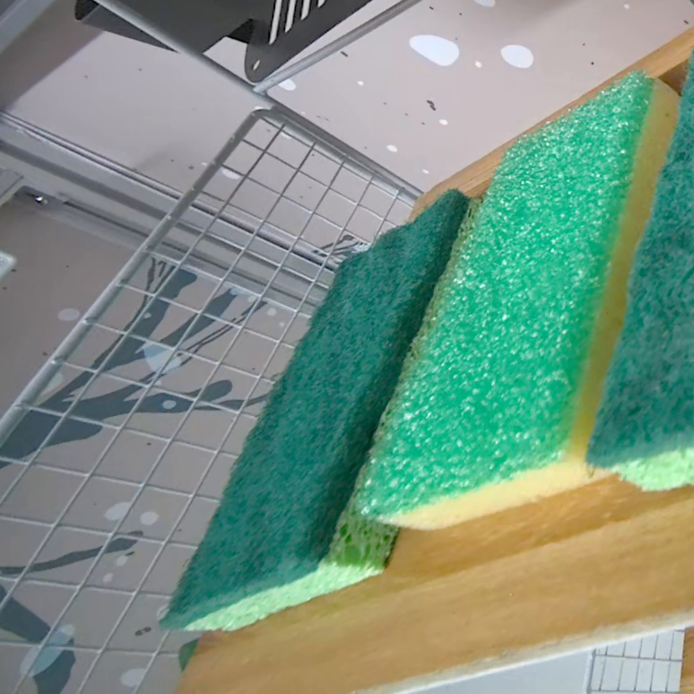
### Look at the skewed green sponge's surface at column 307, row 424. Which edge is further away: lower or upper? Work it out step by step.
Normal (right, down, forward): [-0.84, -0.43, -0.33]
Result: upper

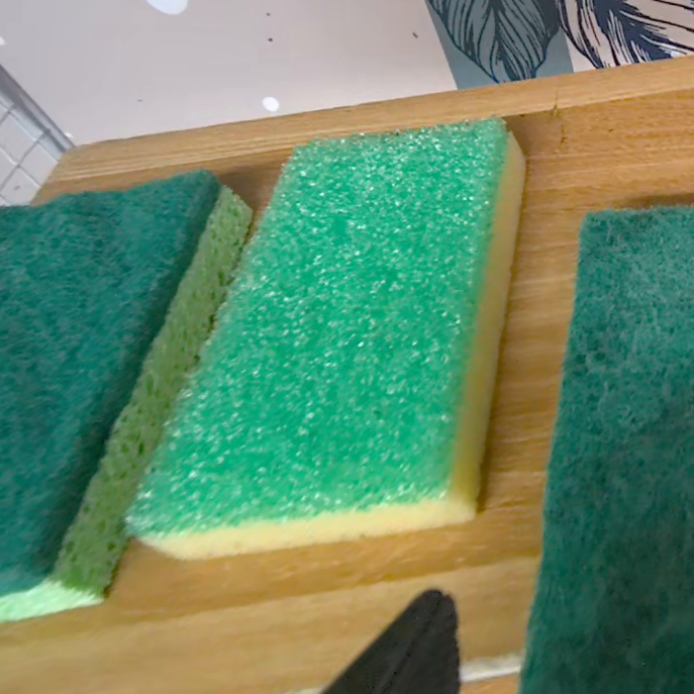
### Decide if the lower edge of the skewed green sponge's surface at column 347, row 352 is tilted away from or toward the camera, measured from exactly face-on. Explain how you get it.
Normal (right, down, forward): [-0.45, -0.55, -0.70]
Result: toward

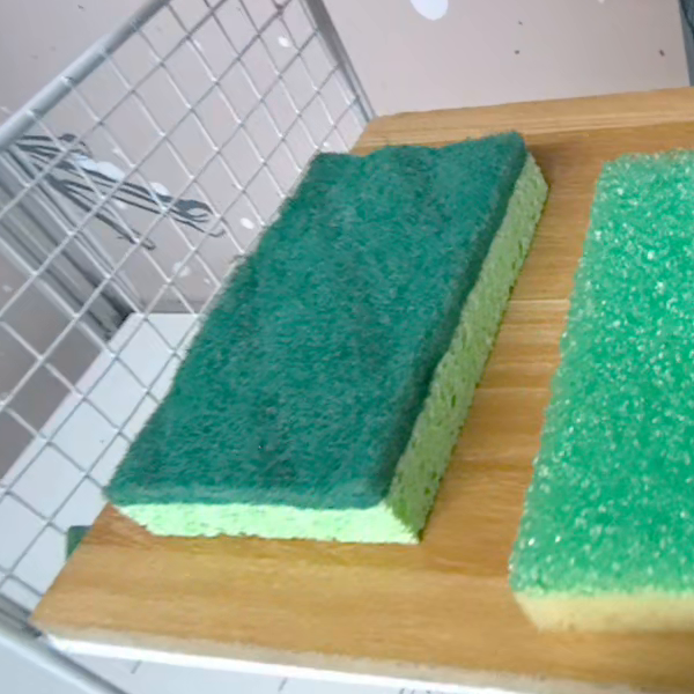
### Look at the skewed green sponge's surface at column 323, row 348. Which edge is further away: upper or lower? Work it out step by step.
Normal (right, down, forward): [-0.47, -0.67, -0.58]
Result: upper

